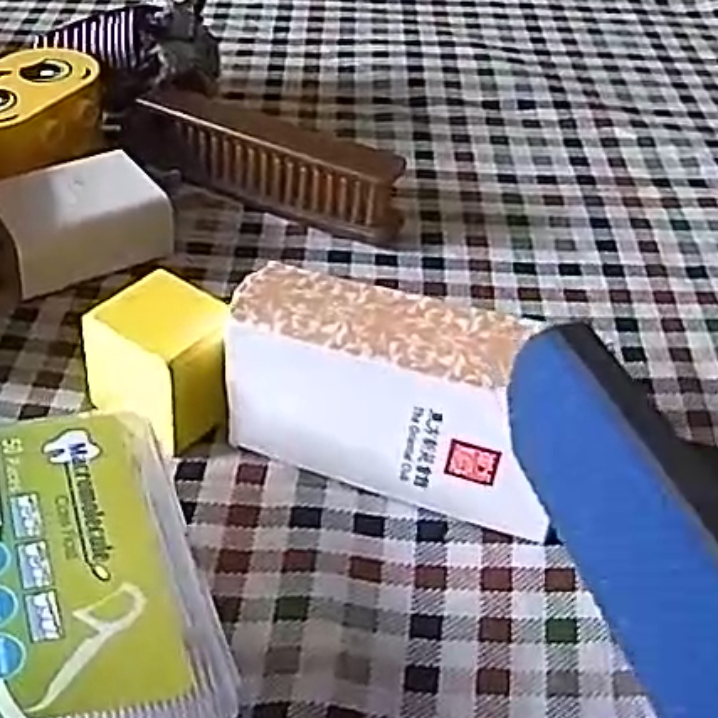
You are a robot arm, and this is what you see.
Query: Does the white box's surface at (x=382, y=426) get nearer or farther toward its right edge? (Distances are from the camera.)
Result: nearer
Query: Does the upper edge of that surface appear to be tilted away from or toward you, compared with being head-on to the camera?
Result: toward
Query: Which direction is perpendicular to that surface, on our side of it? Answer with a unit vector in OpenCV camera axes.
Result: [-0.34, 0.62, -0.70]
